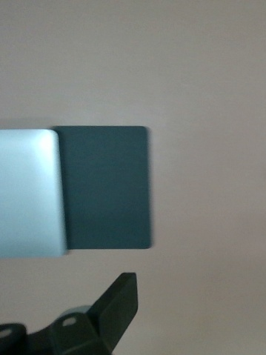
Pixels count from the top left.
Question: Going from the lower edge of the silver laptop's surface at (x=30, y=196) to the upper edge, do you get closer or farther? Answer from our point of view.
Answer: closer

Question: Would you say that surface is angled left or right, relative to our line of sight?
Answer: left

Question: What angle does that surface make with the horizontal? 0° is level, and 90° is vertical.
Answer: 1 deg

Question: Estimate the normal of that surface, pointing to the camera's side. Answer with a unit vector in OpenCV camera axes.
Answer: (-0.31, 0.11, -0.95)

